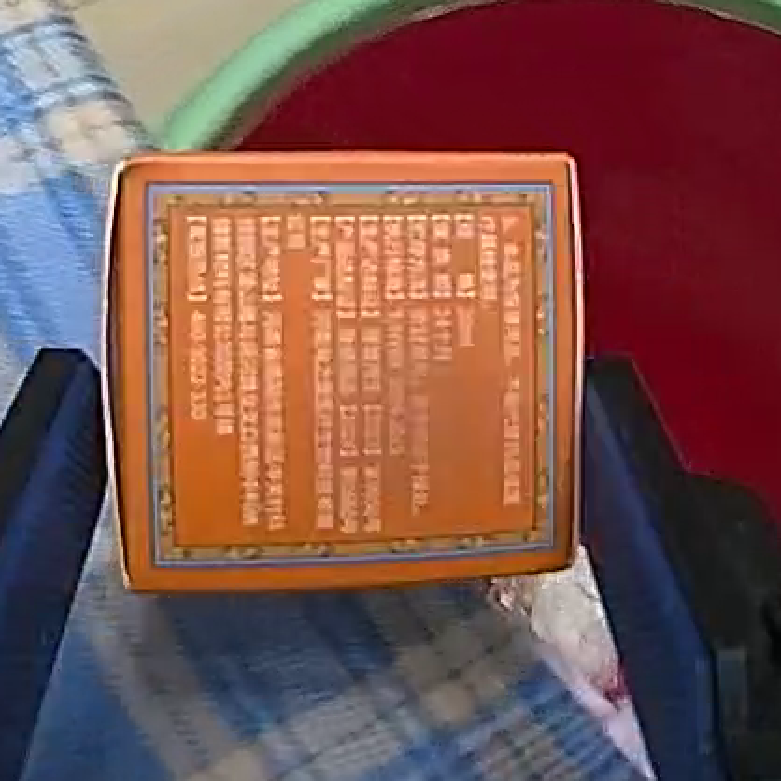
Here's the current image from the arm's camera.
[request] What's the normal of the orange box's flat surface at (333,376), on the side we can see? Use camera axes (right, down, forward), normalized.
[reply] x=0.19, y=0.11, z=-0.98
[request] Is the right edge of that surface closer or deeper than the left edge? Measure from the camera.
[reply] deeper
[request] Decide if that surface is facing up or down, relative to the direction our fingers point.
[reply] up
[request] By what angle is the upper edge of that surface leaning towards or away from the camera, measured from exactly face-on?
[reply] towards by 6°
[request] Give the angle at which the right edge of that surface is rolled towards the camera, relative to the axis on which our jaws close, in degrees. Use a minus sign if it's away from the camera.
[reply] -8
